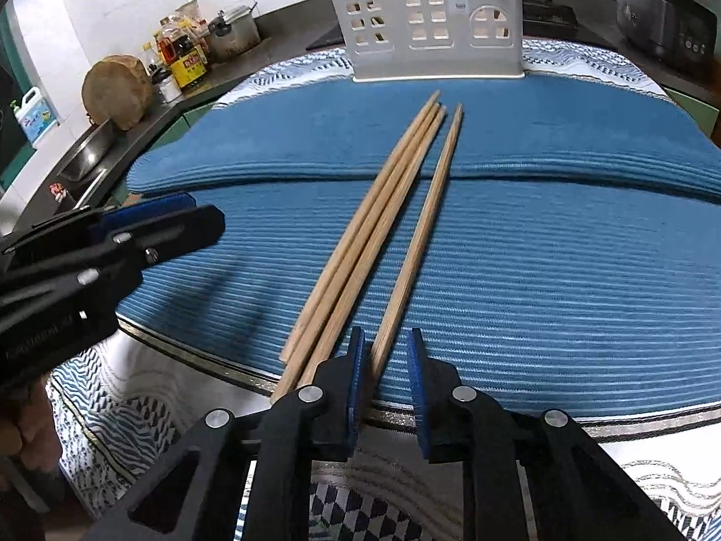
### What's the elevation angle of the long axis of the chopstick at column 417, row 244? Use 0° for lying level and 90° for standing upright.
4°

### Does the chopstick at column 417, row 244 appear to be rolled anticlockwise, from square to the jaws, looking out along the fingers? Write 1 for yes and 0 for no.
0

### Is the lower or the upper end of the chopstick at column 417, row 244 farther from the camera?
Upper

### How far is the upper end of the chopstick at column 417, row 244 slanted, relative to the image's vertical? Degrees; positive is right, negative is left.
19

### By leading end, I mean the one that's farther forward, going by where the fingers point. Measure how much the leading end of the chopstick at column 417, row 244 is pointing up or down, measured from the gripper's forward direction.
Up by 47°

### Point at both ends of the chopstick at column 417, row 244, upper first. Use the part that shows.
column 462, row 105 and column 368, row 383

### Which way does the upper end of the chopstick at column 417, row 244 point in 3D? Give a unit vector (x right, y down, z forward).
[0.36, -0.84, 0.40]

